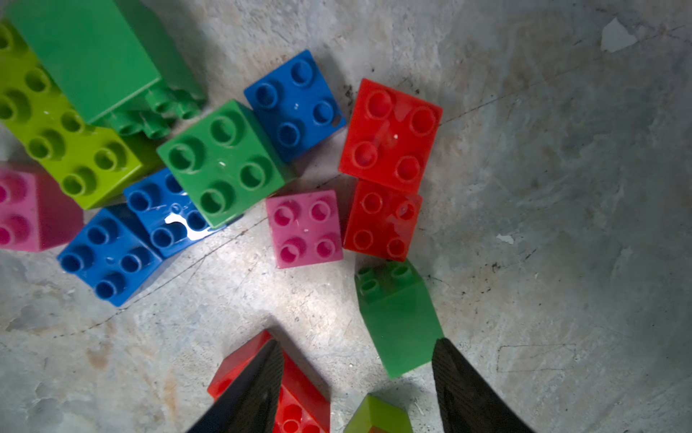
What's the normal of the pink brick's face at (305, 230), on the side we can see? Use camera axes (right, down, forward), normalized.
[0.09, 0.19, -0.98]

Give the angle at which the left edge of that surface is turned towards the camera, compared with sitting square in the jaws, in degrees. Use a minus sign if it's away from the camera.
7

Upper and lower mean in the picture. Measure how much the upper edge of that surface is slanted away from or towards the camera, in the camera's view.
towards the camera by 14 degrees

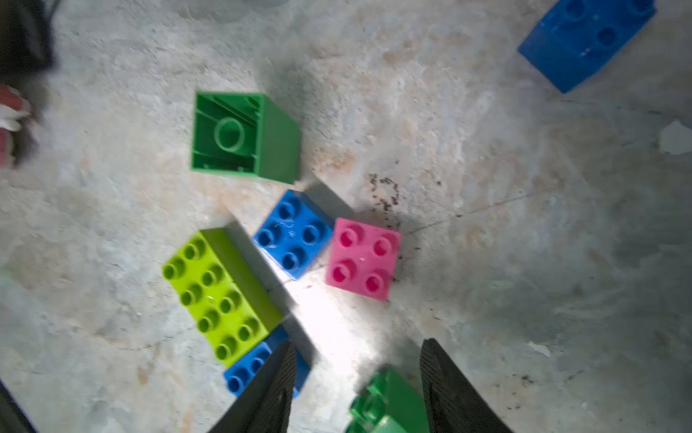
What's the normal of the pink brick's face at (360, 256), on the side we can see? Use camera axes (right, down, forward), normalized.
[-0.18, 0.06, -0.98]

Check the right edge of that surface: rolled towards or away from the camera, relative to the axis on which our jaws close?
towards the camera

